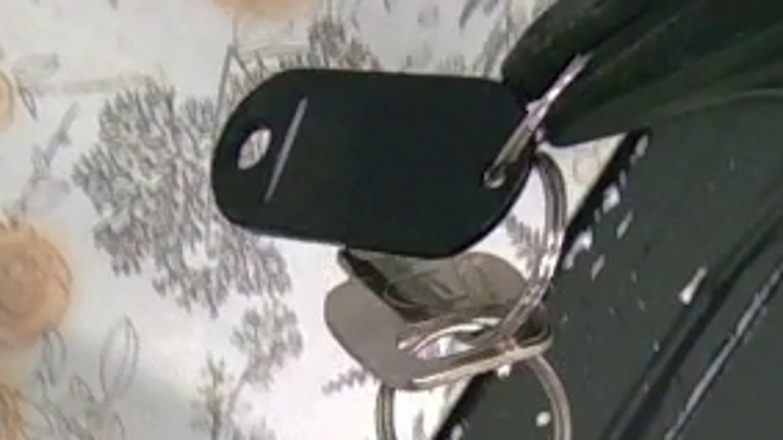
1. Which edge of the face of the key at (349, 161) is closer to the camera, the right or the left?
The right edge.
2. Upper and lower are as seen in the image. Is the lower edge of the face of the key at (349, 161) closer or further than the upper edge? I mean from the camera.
Closer.
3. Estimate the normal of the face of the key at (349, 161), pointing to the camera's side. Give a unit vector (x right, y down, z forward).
[-0.57, -0.30, -0.77]
